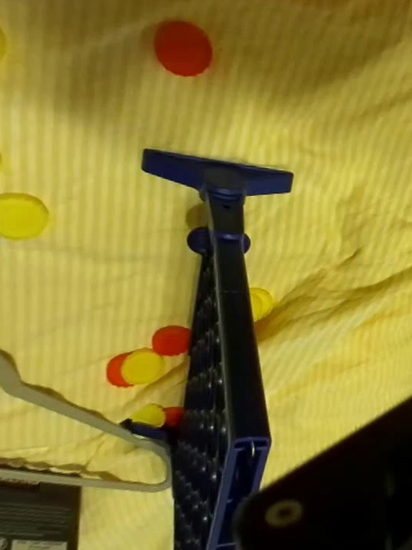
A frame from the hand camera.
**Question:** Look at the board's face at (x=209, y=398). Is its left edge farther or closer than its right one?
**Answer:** Farther.

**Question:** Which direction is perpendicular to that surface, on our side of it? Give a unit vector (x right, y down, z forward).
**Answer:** [-0.99, -0.08, -0.09]

